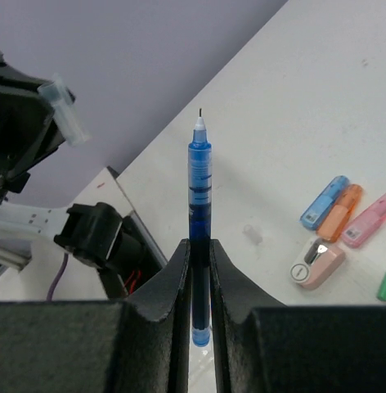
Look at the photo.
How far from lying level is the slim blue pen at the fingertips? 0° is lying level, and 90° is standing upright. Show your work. Ends: lower (200,345); upper (199,109)
Axis, upper to lower (right, down, forward): [0.01, 0.92, 0.38]
Up: [-0.54, -0.50, -0.68]
Result: 47 degrees.
